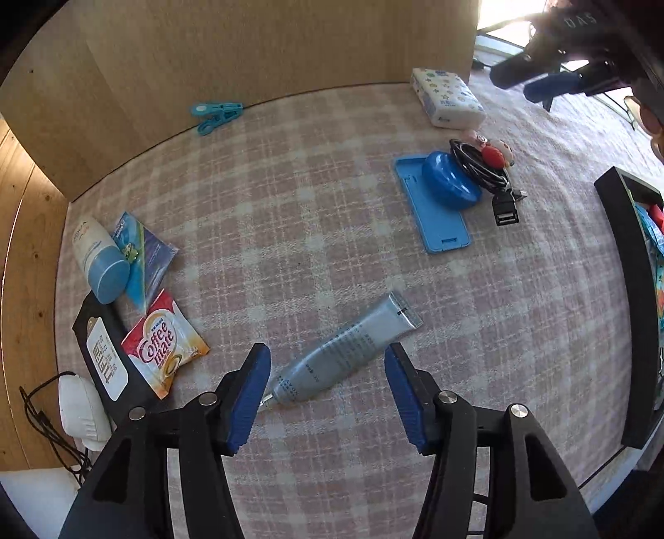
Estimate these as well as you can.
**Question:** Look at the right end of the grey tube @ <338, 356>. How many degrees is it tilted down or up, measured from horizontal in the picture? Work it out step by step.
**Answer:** Ends: right <409, 303>; left <265, 404>
Result: 35 deg up.

